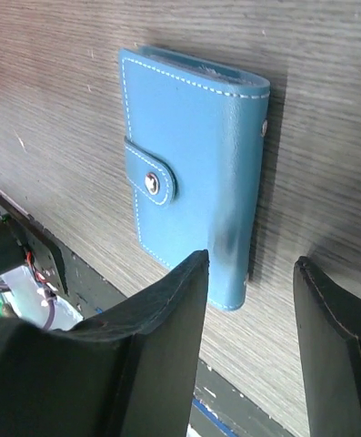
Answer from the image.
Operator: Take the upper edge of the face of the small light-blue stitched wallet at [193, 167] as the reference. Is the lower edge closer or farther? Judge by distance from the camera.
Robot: farther
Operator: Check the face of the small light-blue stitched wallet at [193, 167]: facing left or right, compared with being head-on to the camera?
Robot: left
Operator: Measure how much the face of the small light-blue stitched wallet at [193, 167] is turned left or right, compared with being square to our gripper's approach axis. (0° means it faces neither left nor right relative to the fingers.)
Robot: 37° left
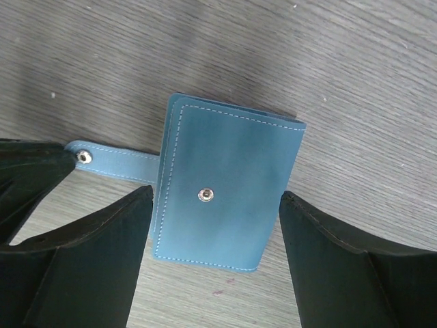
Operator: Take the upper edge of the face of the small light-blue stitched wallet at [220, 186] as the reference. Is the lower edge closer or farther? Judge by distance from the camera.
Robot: farther
